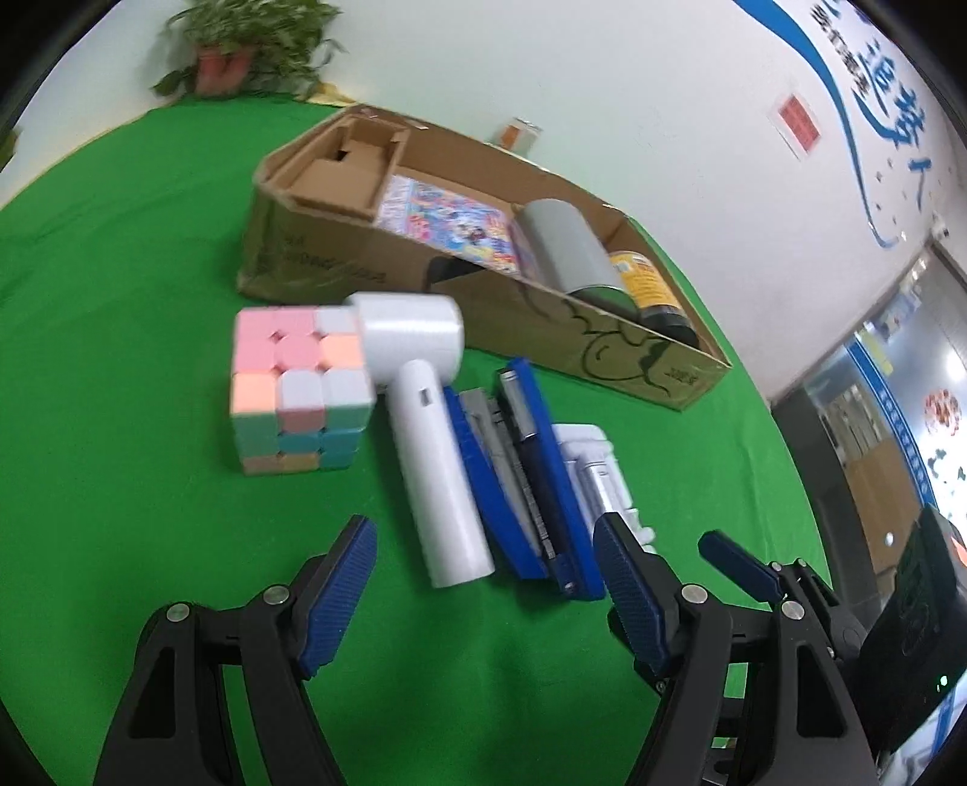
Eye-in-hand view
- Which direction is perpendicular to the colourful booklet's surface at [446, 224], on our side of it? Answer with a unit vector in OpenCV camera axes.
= x=0.45, y=-0.57, z=-0.69
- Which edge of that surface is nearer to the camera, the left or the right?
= The left edge
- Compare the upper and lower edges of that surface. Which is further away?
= The upper edge
